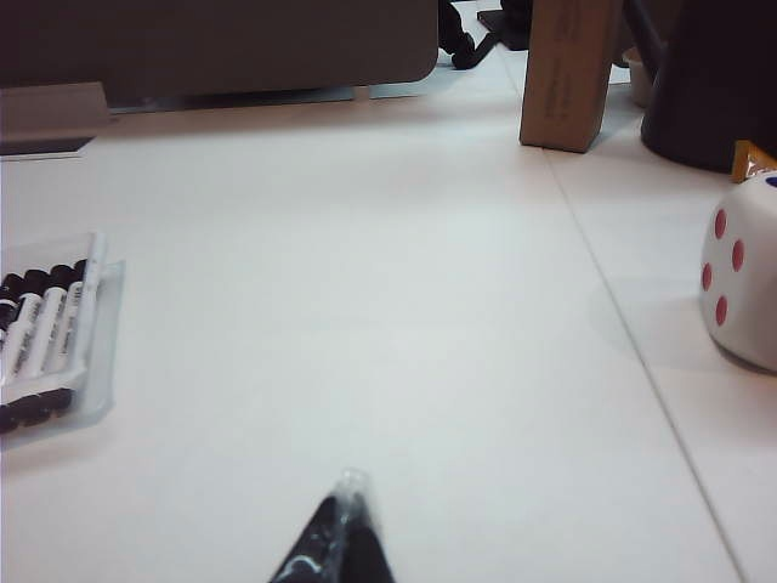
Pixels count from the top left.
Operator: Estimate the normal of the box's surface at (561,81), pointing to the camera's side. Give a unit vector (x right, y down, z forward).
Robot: [-0.50, 0.52, -0.69]
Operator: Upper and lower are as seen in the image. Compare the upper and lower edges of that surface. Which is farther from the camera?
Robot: Lower
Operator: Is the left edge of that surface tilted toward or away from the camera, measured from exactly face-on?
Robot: Away
